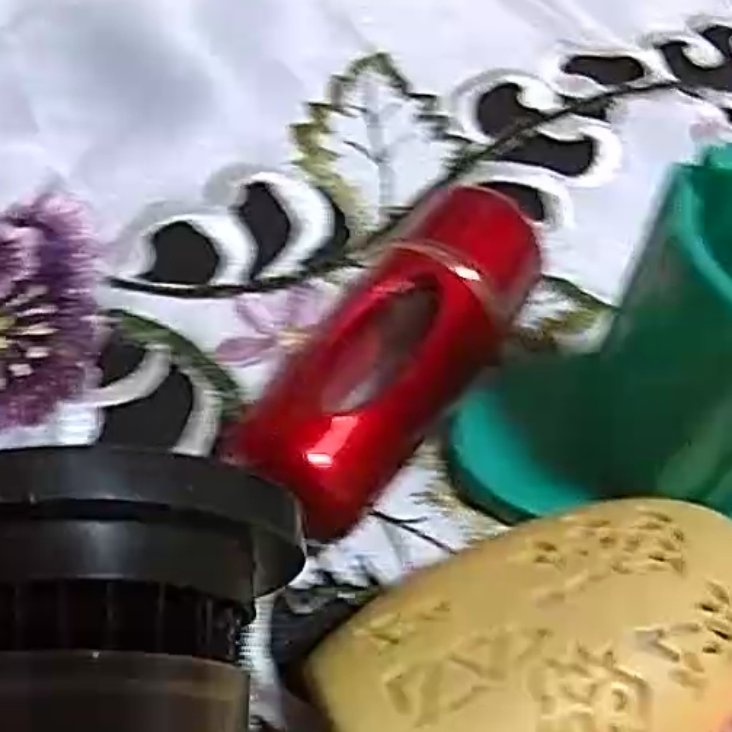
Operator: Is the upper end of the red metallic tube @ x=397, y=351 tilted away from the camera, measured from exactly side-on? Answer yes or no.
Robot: Yes.
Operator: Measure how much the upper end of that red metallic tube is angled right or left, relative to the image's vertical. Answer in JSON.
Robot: {"direction": "right", "degrees": 39}
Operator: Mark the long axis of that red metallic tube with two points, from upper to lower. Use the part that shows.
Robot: x=520, y=199 and x=270, y=503
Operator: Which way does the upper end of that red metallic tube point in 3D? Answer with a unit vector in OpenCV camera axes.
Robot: (0.58, -0.68, 0.44)
